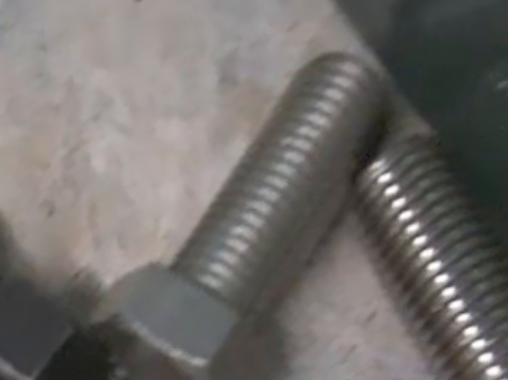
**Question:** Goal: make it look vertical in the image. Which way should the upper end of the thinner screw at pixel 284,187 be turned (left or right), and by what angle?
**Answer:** turn it 32 degrees left

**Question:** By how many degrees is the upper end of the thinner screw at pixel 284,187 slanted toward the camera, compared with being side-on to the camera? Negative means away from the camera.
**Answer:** -28

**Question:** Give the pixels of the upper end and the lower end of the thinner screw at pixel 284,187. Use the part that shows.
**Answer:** 364,59 and 213,301

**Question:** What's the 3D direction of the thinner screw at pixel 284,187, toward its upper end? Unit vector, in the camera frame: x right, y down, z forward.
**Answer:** (0.51, -0.74, 0.45)

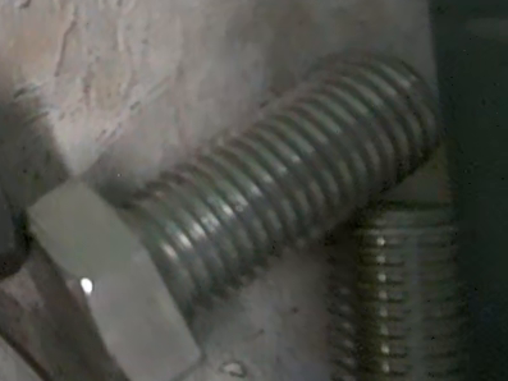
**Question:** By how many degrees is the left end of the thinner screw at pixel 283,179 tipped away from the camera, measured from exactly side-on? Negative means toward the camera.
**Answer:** -26

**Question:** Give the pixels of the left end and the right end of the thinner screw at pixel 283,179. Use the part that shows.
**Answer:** 153,266 and 428,82

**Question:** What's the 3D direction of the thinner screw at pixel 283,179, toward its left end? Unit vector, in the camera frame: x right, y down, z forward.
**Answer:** (-0.75, 0.52, -0.40)

